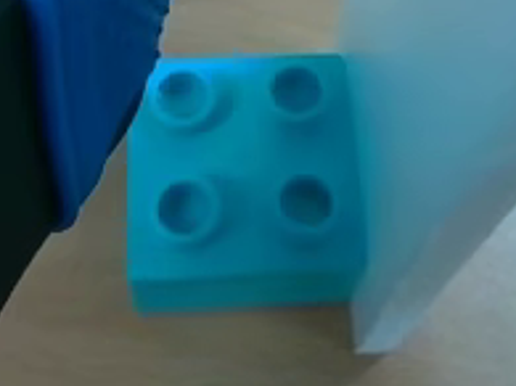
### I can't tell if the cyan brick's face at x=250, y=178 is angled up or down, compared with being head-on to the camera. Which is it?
up

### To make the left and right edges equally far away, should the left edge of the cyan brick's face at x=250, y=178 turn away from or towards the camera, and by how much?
turn it away from the camera by 1°

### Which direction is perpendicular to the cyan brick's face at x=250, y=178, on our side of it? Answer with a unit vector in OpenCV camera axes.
x=0.03, y=-0.25, z=-0.97

